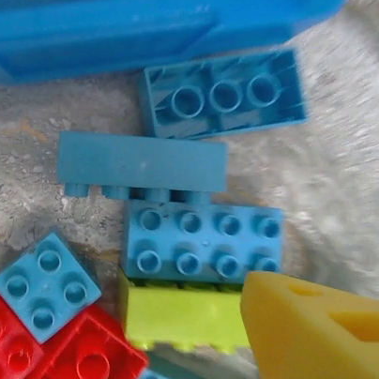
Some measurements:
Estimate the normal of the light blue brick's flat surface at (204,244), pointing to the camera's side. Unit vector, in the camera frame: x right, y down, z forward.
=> (0.31, 0.06, -0.95)
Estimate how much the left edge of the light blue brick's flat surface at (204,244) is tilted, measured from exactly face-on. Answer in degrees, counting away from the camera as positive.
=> -20
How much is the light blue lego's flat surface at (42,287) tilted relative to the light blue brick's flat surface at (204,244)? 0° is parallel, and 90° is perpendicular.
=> 2°
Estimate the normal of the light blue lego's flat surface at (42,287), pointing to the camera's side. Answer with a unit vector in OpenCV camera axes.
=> (0.32, 0.03, -0.95)
